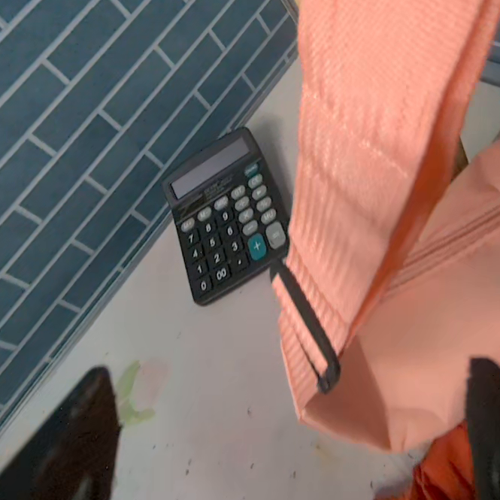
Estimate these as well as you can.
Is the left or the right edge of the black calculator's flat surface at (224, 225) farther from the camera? left
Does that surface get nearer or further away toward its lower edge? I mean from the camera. nearer
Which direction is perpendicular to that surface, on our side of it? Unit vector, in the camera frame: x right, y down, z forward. [-0.43, -0.24, -0.87]
